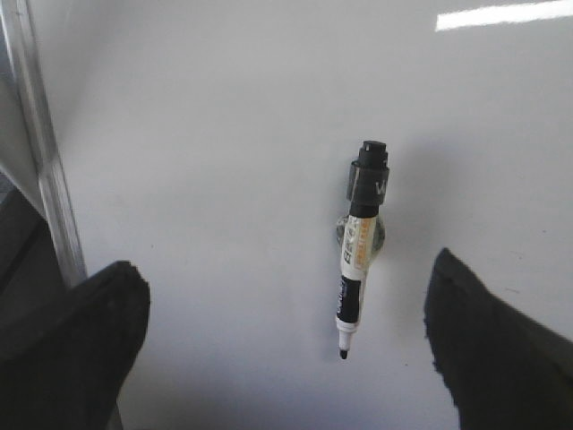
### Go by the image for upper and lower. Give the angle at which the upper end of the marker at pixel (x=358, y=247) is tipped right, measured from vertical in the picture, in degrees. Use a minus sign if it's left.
8

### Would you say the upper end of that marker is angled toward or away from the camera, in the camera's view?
Toward

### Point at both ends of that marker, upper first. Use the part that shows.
(x=373, y=141) and (x=341, y=358)

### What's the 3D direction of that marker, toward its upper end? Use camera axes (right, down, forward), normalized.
(0.09, -0.93, -0.35)

